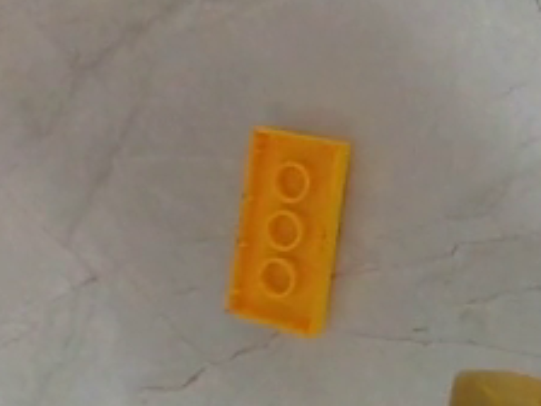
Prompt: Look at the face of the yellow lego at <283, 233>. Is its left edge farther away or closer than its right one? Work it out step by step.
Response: Normal (right, down, forward): [-0.43, 0.06, -0.90]
Result: farther away

